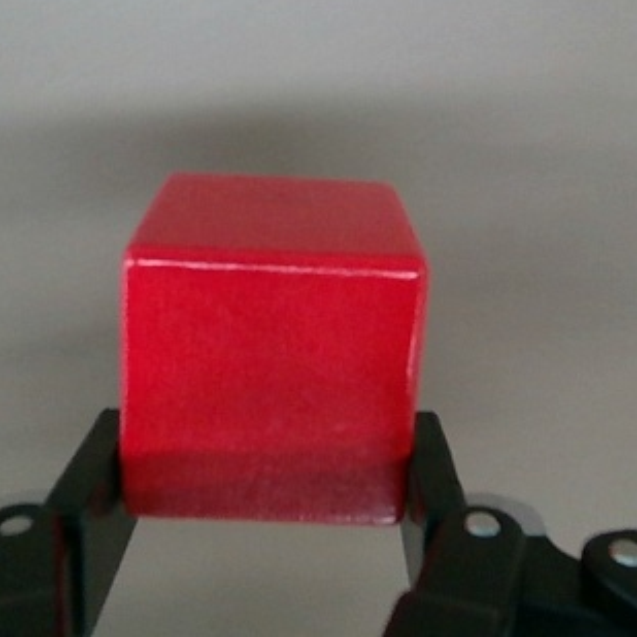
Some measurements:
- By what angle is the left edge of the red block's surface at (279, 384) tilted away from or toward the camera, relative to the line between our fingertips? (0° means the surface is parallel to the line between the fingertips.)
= 0°
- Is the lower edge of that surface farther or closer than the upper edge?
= Farther
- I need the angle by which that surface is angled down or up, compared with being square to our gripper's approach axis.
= 6° down
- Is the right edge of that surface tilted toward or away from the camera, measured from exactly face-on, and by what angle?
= 3° toward
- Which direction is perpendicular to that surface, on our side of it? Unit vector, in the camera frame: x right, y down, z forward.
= [0.00, 0.38, -0.92]
